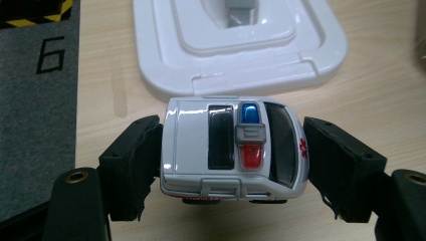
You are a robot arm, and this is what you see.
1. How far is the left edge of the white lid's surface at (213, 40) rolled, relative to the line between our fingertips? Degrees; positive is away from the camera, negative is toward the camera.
-1
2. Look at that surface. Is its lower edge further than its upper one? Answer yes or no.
No.
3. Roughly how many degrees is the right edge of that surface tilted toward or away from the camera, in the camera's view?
Away from the camera by 2 deg.
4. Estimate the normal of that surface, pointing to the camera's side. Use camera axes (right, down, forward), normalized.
[0.02, -0.41, -0.91]
